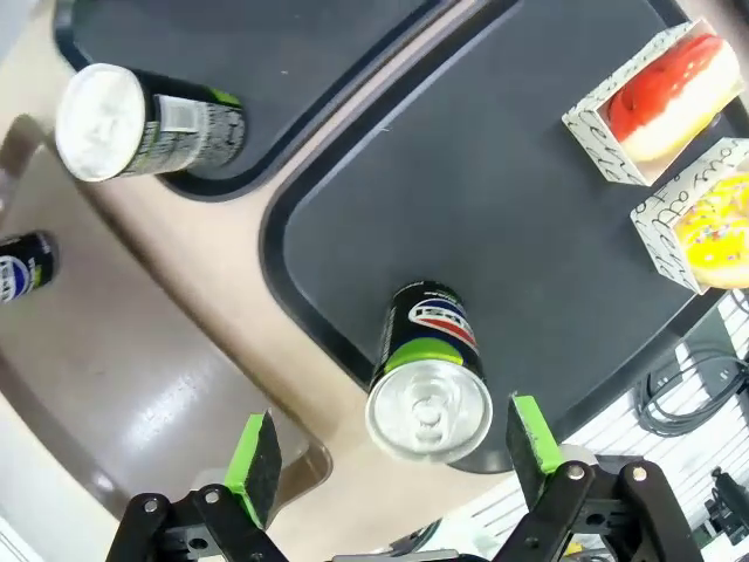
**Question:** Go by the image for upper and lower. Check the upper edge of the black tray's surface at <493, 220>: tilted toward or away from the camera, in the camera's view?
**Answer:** toward

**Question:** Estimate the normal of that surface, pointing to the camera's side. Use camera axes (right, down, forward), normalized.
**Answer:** (-0.09, 0.28, -0.96)

